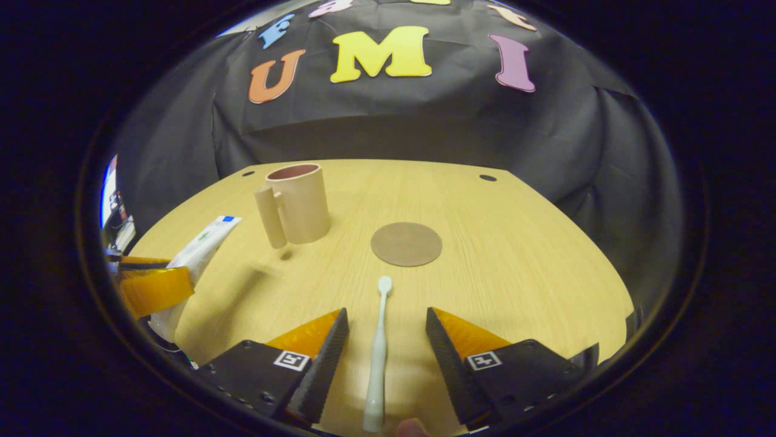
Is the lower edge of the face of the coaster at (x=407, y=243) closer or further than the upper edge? closer
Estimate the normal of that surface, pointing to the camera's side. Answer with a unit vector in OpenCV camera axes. [0.00, -0.85, -0.53]
